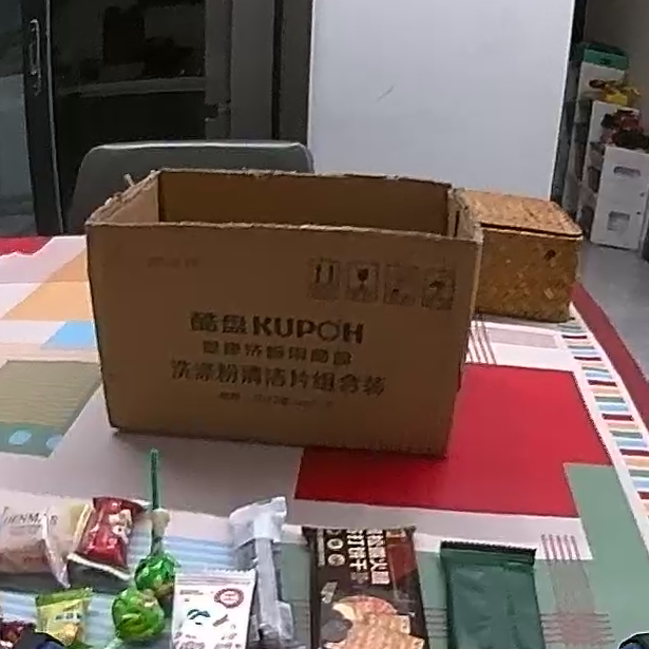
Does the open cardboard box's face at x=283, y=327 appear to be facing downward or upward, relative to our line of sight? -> downward
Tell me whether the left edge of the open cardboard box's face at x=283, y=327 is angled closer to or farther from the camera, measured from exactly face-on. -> farther from the camera
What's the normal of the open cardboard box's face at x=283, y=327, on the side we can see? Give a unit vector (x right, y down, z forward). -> x=-0.11, y=0.44, z=-0.89
